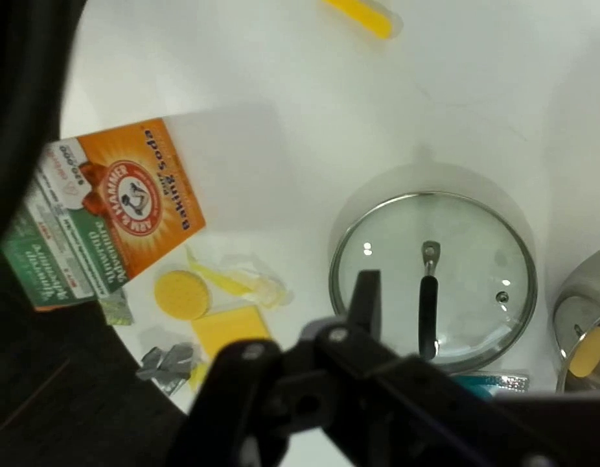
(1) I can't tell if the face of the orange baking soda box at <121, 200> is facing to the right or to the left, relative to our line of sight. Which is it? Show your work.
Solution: Normal (right, down, forward): [0.92, -0.16, -0.36]
Result: right
